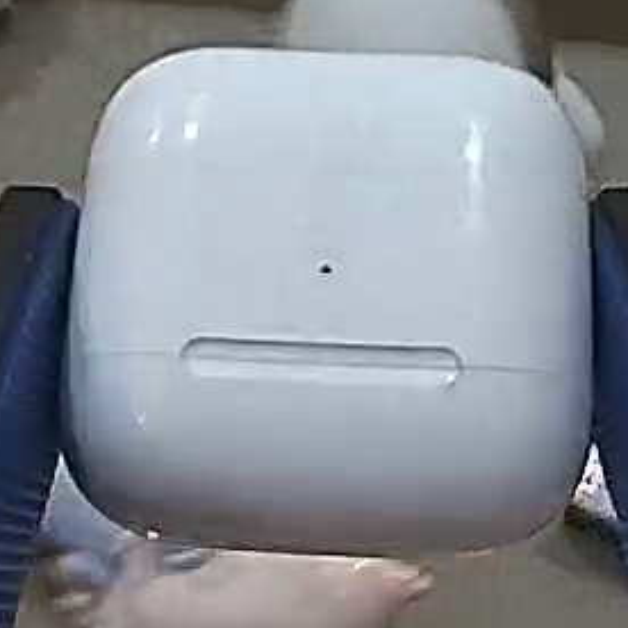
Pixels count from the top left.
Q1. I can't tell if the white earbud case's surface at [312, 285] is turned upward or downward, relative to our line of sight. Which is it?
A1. Upward.

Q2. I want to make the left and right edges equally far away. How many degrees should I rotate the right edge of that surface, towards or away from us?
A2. Turn it towards us by 1 degree.

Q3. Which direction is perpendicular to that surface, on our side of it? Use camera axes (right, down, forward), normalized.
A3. x=0.01, y=-0.29, z=-0.96

